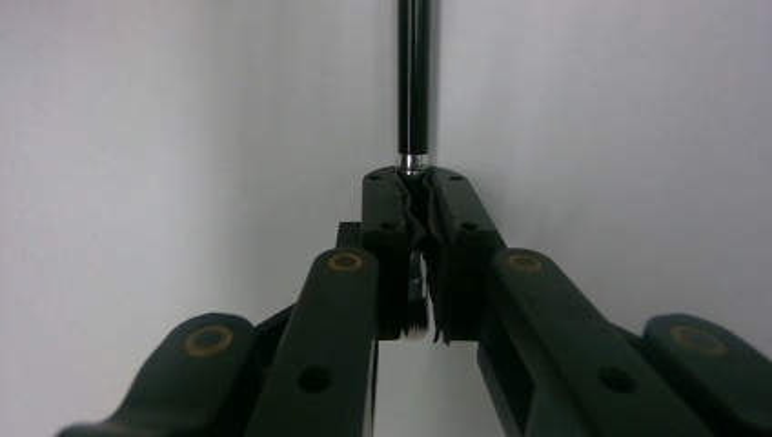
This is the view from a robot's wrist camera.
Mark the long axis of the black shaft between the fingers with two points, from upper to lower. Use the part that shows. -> 413,0 and 413,153
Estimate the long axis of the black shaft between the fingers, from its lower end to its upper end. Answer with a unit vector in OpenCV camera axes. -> x=-0.02, y=-0.97, z=-0.25
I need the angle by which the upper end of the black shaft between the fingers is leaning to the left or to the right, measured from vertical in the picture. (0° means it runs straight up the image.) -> 0 deg
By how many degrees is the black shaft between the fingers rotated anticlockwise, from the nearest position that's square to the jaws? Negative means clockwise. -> 1
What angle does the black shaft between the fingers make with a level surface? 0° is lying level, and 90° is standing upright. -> 2 deg
